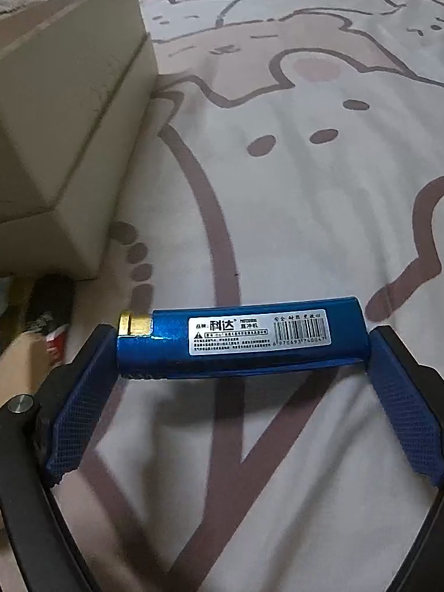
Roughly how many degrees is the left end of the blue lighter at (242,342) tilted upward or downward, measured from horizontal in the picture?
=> 4 degrees down
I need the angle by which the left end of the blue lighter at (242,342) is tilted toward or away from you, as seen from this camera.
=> 3 degrees toward
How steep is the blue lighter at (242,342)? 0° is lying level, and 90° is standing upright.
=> 10 degrees
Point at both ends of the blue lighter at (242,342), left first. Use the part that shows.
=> (116,346) and (367,328)
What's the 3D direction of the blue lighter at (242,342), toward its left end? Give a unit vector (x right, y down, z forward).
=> [-1.00, 0.06, 0.00]
